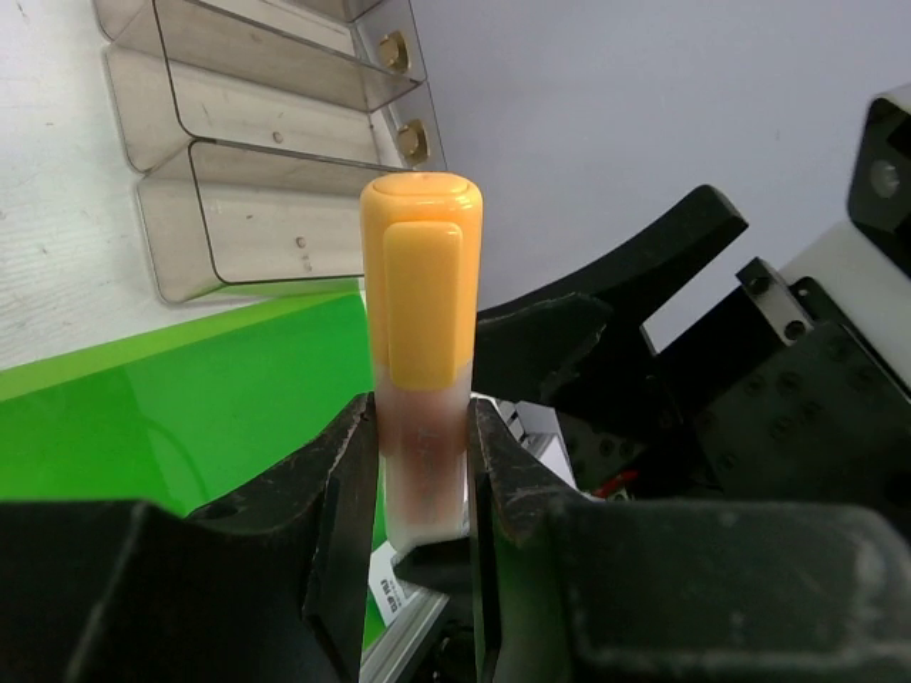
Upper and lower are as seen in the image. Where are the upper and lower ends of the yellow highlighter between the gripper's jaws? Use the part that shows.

(419, 172) and (423, 549)

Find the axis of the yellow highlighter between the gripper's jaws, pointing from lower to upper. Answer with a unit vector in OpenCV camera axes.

(0.03, -0.80, -0.59)

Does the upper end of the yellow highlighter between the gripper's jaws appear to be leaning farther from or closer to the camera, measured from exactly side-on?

Closer to the camera.

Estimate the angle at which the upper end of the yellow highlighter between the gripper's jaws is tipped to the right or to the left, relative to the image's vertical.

1° to the left.

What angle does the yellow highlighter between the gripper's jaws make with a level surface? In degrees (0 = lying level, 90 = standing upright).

30°.

